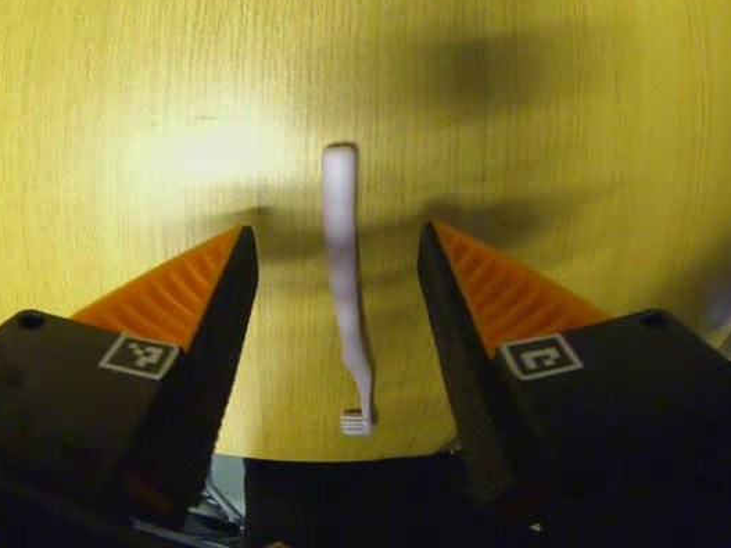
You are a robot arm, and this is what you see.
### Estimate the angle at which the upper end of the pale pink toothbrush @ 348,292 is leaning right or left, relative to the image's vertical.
left by 8°

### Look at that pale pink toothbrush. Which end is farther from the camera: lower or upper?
lower

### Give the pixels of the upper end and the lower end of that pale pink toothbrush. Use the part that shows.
329,144 and 368,436

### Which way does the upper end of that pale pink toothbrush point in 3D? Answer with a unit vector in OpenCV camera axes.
x=-0.09, y=-0.90, z=-0.44

